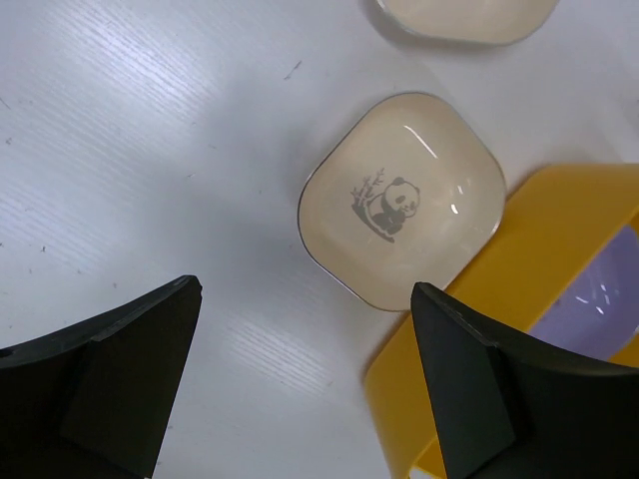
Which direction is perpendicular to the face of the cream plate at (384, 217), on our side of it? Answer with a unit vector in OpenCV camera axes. (0.23, 0.32, -0.92)
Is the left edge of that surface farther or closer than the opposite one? closer
